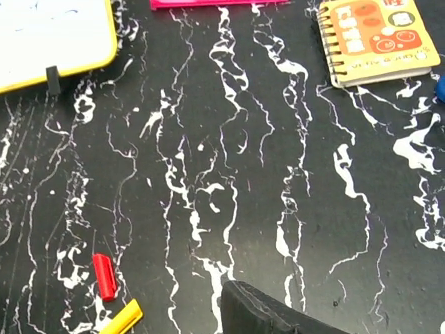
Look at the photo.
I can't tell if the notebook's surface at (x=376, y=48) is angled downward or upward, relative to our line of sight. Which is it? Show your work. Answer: Normal (right, down, forward): [-0.06, -0.55, -0.83]
Result: Up
